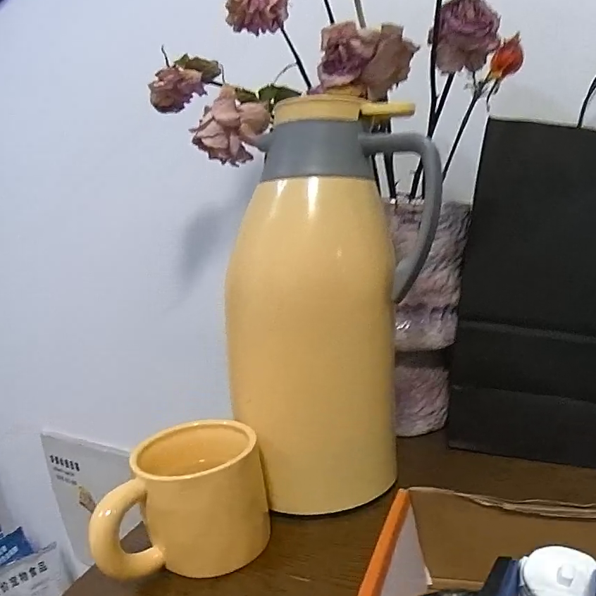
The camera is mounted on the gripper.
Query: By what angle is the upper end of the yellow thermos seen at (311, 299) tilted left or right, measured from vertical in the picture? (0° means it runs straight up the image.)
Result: left by 1°
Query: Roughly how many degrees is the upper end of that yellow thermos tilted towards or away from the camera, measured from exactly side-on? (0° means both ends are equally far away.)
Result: away from the camera by 1°
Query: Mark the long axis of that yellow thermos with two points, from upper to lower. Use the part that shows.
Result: (324, 86) and (328, 514)
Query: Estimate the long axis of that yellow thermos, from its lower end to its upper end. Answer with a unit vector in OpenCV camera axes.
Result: [-0.04, -1.00, 0.02]
